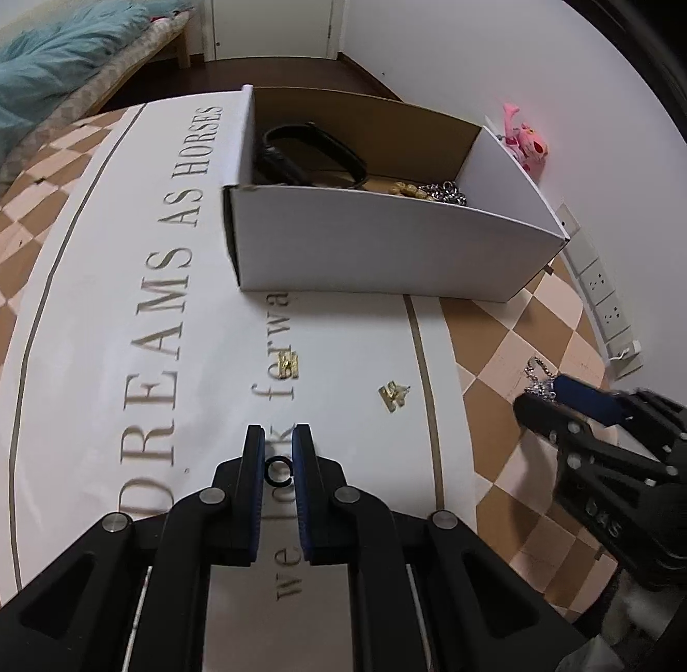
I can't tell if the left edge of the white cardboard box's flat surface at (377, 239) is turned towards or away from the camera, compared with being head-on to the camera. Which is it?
Towards the camera

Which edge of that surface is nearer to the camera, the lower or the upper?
The upper edge

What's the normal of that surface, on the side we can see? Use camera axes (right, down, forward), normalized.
[0.11, 0.91, -0.40]

